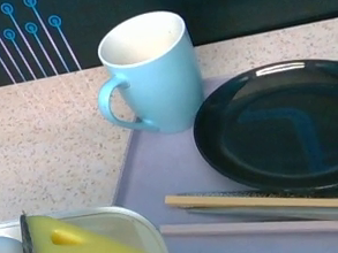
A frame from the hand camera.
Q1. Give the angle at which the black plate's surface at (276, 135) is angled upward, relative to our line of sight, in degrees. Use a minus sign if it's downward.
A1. 42

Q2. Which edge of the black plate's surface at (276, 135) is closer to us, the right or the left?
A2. The right edge

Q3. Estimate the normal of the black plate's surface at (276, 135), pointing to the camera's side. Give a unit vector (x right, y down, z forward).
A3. x=-0.25, y=-0.67, z=-0.70

